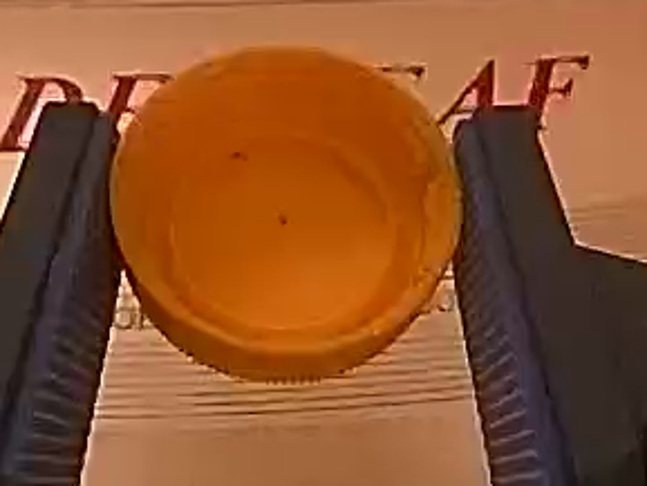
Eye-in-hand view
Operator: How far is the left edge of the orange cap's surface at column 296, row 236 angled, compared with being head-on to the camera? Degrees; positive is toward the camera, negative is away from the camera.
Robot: 5
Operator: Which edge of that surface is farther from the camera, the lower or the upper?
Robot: Upper.
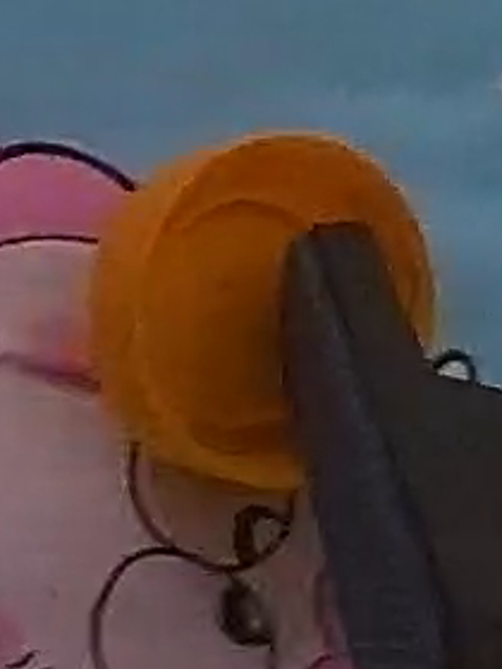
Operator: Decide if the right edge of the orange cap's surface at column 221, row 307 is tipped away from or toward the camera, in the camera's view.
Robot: Away.
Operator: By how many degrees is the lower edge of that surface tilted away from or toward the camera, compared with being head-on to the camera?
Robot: Away by 4 degrees.
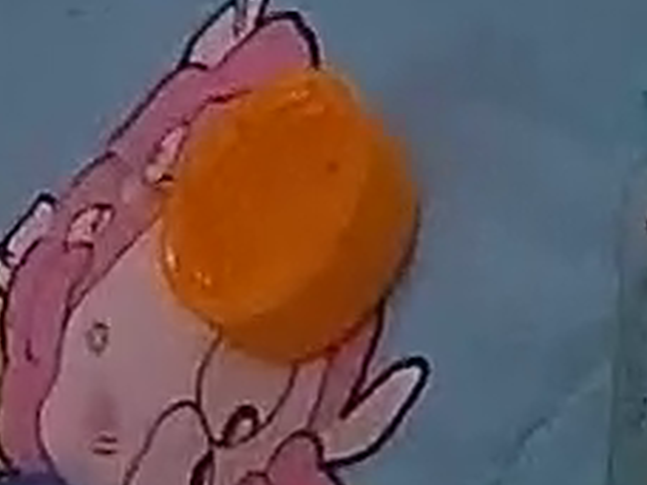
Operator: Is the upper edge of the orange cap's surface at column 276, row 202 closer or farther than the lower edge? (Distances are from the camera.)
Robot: Farther.
